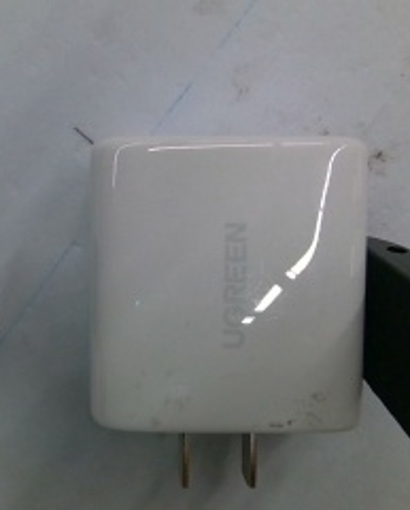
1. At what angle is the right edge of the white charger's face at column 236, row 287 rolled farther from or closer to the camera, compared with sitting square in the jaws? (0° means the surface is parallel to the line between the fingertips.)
2 degrees closer.
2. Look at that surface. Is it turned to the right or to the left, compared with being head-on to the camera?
Right.
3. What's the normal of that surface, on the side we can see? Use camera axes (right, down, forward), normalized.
[0.15, 0.04, -0.99]
